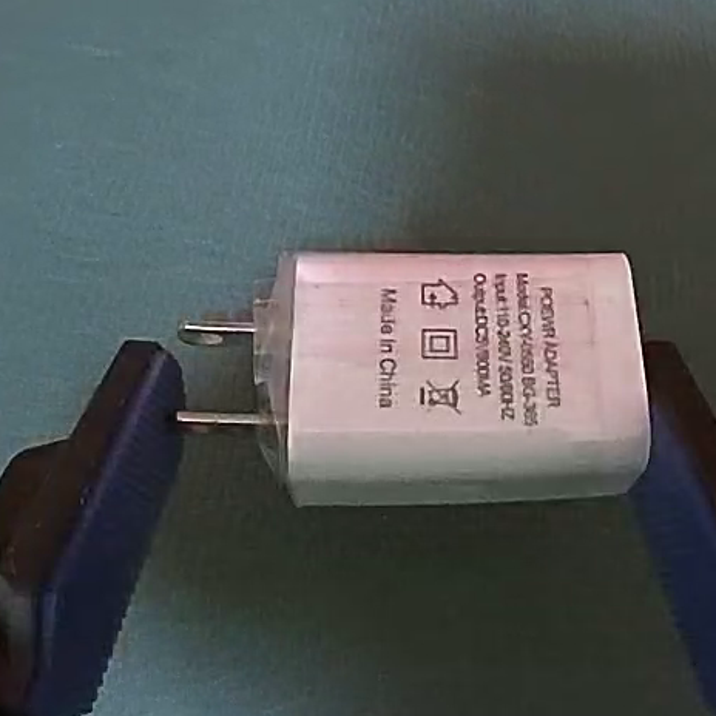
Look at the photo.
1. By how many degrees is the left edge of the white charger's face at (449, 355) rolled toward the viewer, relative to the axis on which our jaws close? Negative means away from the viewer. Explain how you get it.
Normal (right, down, forward): [0.01, -0.35, -0.94]
Line between the fingertips: [1.00, 0.01, -0.04]
Result: 2
